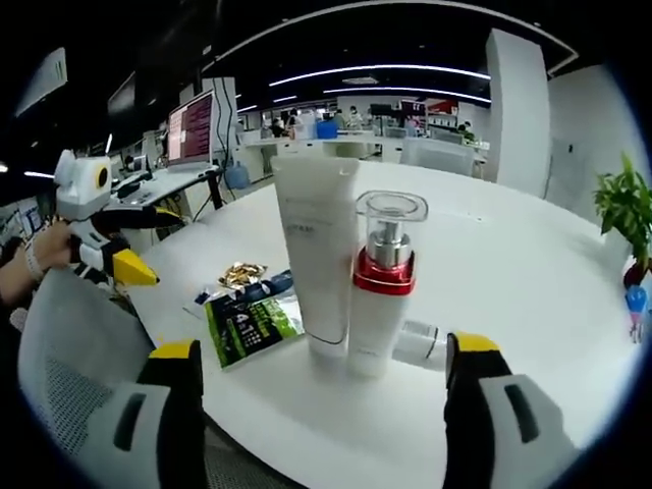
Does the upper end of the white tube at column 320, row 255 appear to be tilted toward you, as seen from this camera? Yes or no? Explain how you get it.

Ends: upper column 314, row 154; lower column 327, row 357
Axis, lower to upper (right, down, forward): (-0.04, -0.89, -0.45)
Result: yes

